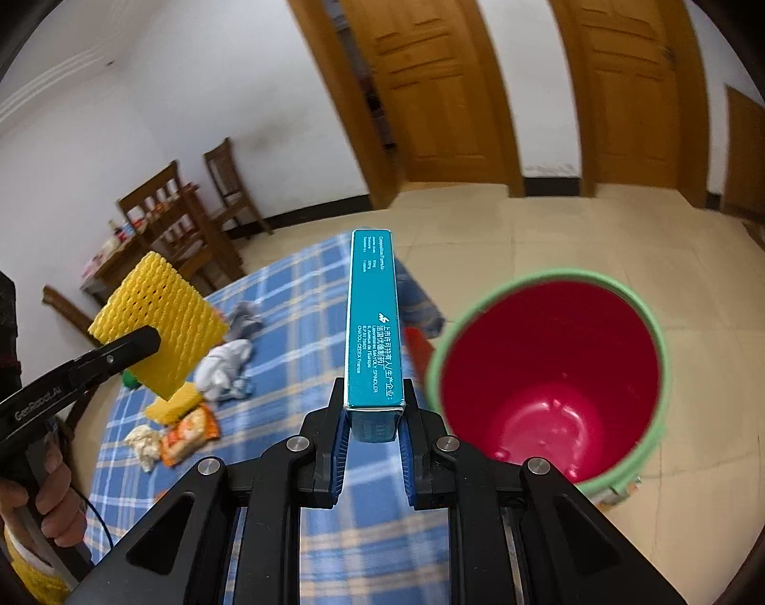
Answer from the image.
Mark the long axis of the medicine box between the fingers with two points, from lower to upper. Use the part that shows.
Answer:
377,442 and 371,229
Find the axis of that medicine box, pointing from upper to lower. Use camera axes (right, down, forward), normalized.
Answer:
(0.04, 0.81, -0.59)
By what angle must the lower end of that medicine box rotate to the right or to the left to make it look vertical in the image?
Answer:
turn it 2 degrees left
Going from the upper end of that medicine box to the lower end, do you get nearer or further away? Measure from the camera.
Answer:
nearer
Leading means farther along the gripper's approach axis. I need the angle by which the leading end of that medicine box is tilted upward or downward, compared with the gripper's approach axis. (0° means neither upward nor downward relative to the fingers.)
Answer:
41 degrees up
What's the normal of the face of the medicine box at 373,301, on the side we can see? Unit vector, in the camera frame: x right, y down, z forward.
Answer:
(0.01, -0.62, -0.79)
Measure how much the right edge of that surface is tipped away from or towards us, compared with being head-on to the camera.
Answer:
1 degree towards
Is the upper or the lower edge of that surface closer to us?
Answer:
lower
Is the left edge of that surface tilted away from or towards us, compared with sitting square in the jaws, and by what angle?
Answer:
1 degree away
